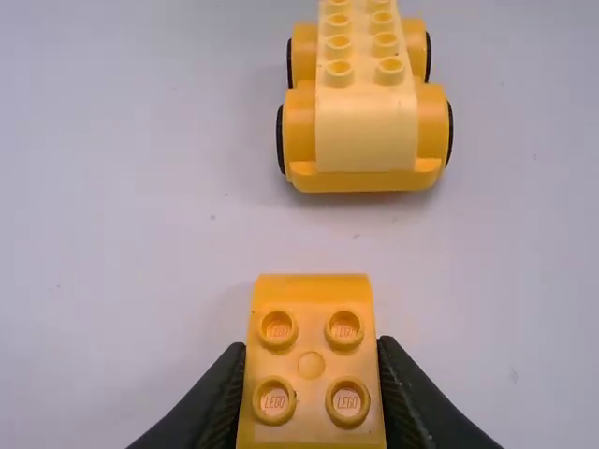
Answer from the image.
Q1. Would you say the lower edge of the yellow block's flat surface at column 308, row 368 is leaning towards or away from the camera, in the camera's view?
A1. towards

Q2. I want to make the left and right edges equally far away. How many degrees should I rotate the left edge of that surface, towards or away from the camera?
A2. turn it 2 degrees towards the camera

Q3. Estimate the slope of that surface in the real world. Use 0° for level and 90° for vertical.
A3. 4 degrees

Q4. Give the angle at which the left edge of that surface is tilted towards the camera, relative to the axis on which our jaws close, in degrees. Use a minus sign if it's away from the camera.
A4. -1

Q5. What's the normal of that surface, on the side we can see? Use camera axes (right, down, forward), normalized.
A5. x=-0.05, y=-0.62, z=-0.78

